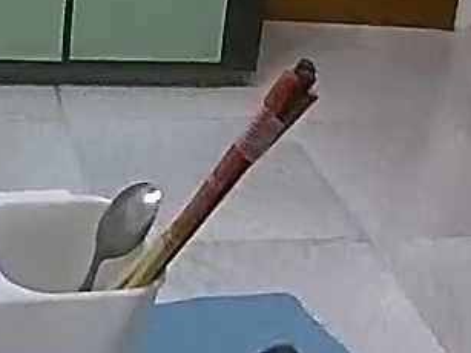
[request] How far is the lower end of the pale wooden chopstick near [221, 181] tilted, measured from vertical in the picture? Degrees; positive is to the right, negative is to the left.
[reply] -40
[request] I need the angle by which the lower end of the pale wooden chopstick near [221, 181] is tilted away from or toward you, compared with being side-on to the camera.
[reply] away by 29 deg
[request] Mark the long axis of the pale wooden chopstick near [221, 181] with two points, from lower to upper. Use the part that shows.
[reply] [124, 294] and [313, 64]
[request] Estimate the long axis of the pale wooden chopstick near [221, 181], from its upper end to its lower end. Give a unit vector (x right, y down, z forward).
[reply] x=-0.57, y=0.67, z=0.47
